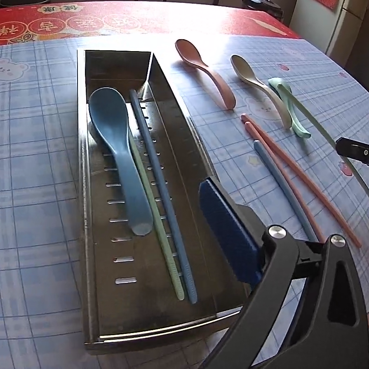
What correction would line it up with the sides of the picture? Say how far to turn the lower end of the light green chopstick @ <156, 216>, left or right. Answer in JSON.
{"turn": "left", "degrees": 17}
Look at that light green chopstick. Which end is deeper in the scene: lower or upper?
Upper.
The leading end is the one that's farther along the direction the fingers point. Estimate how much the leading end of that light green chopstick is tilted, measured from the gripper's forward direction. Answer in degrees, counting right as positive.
-10
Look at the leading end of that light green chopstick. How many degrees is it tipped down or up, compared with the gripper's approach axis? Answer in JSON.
{"direction": "up", "degrees": 26}
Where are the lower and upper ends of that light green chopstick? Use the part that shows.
<181, 300> and <128, 131>
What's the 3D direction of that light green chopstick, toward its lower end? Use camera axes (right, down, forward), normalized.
x=0.36, y=0.83, z=-0.42
